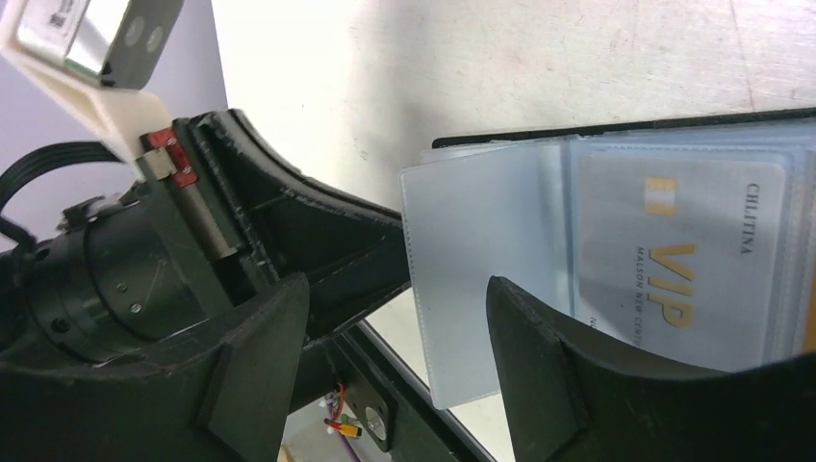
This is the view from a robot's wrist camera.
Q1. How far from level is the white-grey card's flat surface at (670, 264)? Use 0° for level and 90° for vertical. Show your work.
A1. Normal (right, down, forward): x=-0.81, y=0.20, z=-0.55
Up: x=-0.79, y=0.28, z=-0.55
Result: 5 degrees

